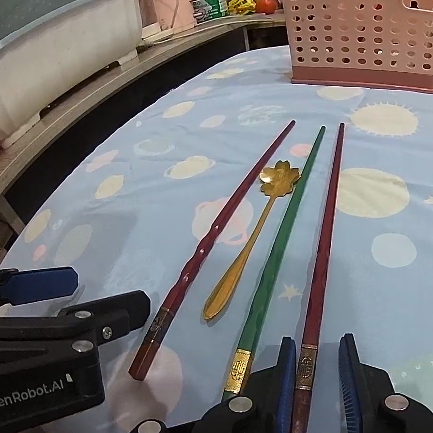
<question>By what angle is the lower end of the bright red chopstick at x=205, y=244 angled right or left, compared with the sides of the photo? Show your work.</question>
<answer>Ends: lower x=134, y=378; upper x=294, y=120
Result: Left by 32 degrees</answer>
